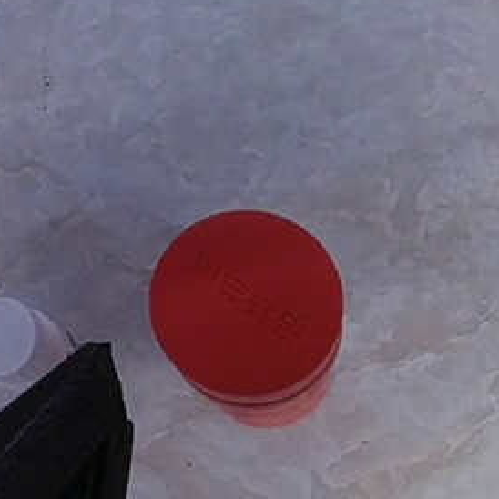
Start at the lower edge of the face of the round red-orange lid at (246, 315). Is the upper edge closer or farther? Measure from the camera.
farther
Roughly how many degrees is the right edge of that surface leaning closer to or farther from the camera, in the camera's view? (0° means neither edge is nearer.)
closer by 4°
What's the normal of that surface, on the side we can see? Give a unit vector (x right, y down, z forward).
(-0.07, -0.31, -0.95)
